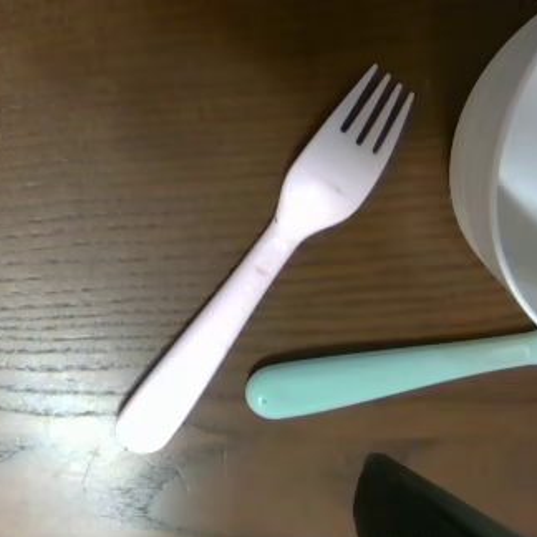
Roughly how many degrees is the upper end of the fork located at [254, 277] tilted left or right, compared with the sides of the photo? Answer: 37° right
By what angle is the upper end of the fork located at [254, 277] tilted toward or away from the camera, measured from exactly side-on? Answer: 13° toward
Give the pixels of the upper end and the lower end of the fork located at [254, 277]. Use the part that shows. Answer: [400, 81] and [126, 447]
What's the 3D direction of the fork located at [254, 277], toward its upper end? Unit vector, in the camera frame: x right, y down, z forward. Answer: (0.58, -0.80, -0.16)
